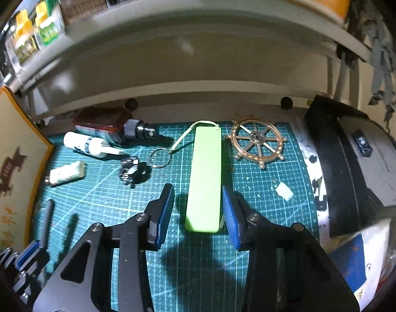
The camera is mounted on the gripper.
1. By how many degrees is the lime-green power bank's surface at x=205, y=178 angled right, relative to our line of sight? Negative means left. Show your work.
Normal (right, down, forward): (-0.05, -0.55, -0.83)
Result: -1
